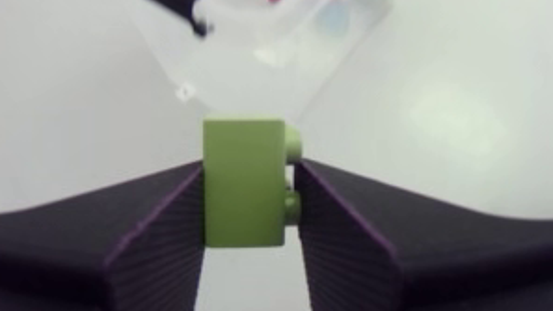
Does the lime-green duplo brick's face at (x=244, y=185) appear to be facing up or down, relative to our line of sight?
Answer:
down
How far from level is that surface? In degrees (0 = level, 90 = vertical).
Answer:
33 degrees
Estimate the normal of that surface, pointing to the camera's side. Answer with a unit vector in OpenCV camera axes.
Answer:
x=0.09, y=0.09, z=-0.99
